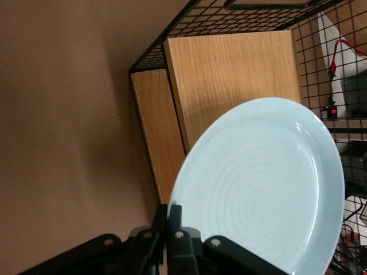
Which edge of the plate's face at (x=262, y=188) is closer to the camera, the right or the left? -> The left edge
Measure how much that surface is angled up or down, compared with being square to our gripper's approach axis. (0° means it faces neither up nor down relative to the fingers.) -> 1 deg up
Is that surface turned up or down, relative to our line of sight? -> Down
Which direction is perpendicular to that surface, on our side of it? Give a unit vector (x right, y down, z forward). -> [0.38, 0.09, -0.92]
